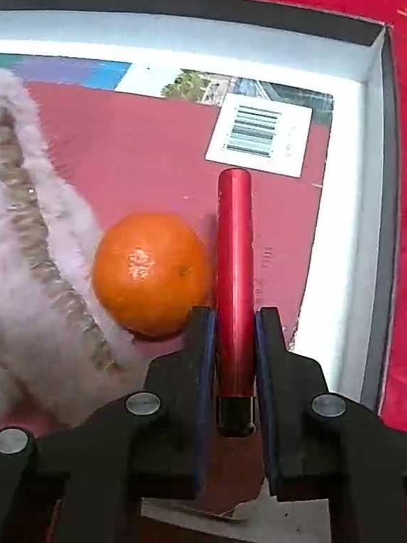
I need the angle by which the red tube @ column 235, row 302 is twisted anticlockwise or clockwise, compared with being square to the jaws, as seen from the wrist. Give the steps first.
Ends: upper column 235, row 168; lower column 234, row 434
Axis, lower to upper (right, down, forward): [0.03, -0.95, 0.30]
Fingers: [0.04, -0.42, 0.91]
Result: 1° clockwise

